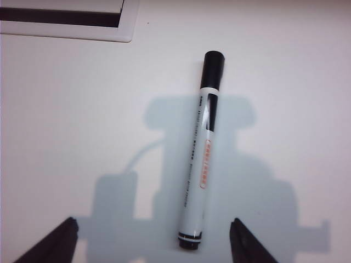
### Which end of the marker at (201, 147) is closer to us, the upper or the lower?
lower

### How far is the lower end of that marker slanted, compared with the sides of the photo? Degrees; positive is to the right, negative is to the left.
-7

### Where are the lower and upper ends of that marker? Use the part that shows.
(188, 249) and (214, 51)

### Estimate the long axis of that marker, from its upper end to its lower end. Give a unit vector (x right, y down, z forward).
[-0.15, 0.97, -0.21]

